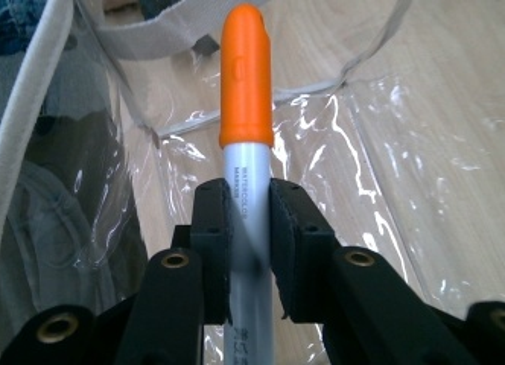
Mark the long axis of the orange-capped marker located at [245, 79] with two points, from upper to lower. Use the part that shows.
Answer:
[245, 5] and [245, 146]
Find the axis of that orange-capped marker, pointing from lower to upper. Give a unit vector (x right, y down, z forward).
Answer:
(-0.01, -0.98, 0.20)
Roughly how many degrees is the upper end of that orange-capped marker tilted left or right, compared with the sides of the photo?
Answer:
0°
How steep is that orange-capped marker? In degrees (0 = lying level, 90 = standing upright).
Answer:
2°
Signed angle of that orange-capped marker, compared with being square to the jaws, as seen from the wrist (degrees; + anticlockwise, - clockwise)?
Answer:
-1
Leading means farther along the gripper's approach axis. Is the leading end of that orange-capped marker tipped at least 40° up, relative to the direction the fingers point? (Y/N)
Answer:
Y
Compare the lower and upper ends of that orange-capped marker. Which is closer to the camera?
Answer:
lower
